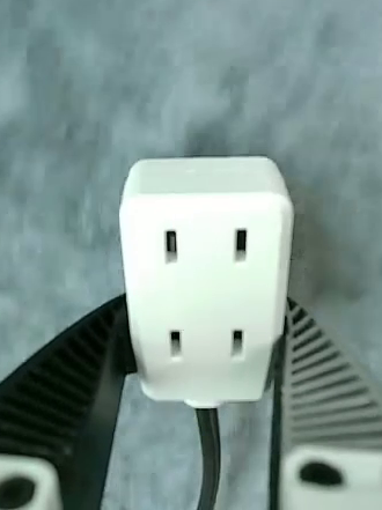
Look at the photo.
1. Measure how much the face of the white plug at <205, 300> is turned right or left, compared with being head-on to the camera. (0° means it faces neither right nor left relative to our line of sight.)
Right by 1°.
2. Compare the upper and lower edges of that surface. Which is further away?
The lower edge.
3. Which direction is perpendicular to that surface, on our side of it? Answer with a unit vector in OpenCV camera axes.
[0.00, 0.53, -0.85]
